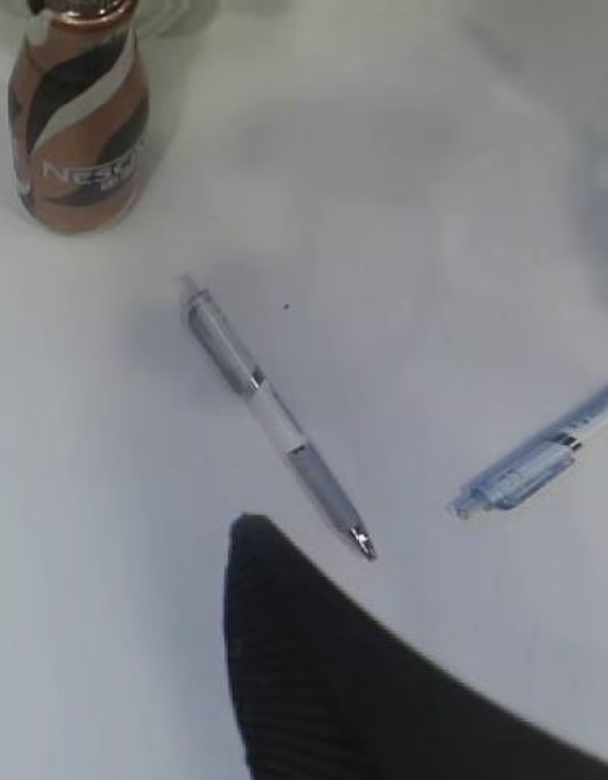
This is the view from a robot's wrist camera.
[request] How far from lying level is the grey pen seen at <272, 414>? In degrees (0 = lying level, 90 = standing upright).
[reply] 0 deg
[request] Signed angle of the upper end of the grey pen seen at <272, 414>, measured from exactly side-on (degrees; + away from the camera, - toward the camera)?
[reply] 2
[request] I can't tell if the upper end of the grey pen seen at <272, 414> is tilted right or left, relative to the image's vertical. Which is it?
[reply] left
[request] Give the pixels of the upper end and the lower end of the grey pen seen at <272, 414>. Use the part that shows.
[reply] <176, 282> and <376, 558>
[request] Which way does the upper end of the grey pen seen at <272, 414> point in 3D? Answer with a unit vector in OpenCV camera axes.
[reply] x=-0.58, y=-0.82, z=0.03
